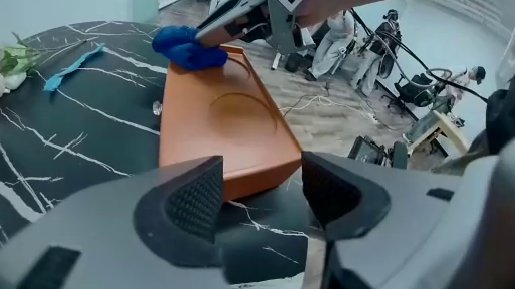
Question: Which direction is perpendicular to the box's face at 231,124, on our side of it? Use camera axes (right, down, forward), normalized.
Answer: (0.30, -0.51, -0.81)

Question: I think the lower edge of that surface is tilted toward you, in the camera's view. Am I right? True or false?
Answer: True

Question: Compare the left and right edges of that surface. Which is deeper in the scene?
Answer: Right

